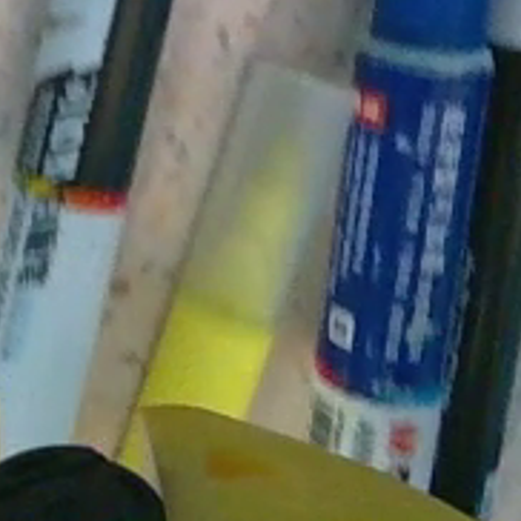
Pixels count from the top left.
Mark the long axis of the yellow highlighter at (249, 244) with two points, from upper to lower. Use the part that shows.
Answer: (314, 69) and (182, 424)
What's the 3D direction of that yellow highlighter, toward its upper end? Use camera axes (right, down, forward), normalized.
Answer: (0.35, -0.90, -0.24)
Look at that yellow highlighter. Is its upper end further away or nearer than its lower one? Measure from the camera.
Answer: Nearer.
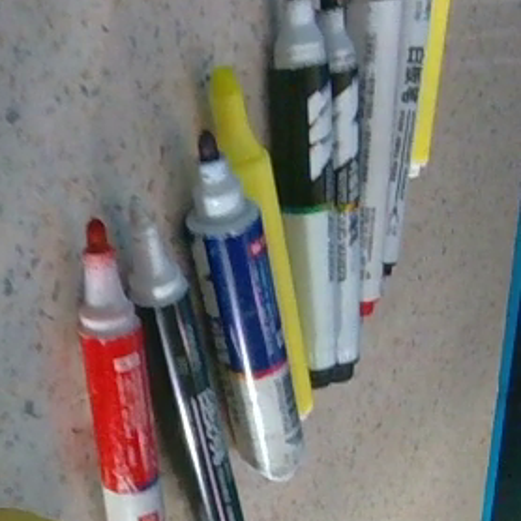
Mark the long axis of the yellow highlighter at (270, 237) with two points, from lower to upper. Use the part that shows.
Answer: (318, 416) and (222, 64)
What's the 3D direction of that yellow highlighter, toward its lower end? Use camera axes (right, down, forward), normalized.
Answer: (0.21, 0.81, 0.54)
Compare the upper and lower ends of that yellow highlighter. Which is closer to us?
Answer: Upper.
